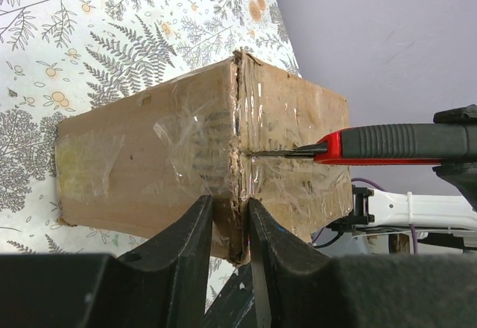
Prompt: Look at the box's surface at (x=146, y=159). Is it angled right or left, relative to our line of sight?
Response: Left

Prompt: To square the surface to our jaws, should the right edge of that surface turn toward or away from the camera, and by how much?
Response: Turn it 40° away from the camera

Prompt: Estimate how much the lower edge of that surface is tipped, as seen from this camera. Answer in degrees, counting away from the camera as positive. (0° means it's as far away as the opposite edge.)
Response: 3

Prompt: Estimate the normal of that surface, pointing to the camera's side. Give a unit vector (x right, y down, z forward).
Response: (-0.63, 0.04, -0.77)

